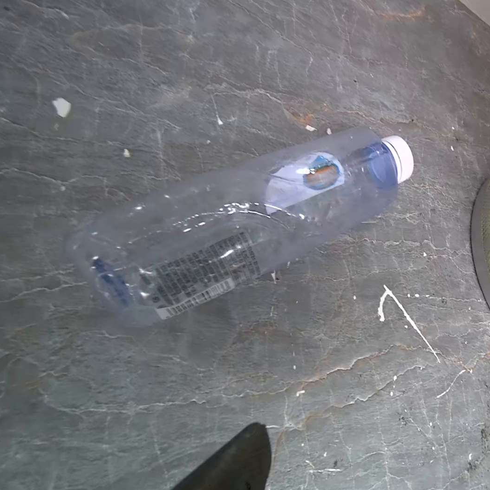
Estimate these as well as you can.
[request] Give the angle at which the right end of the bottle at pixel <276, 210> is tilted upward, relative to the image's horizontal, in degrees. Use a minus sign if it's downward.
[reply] 25
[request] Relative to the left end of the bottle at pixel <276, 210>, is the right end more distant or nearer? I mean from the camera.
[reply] More distant
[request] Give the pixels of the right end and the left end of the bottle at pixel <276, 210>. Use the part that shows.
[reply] <409, 148> and <94, 294>
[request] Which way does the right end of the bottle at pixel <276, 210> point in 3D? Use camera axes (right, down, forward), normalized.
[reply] x=0.86, y=-0.47, z=0.19
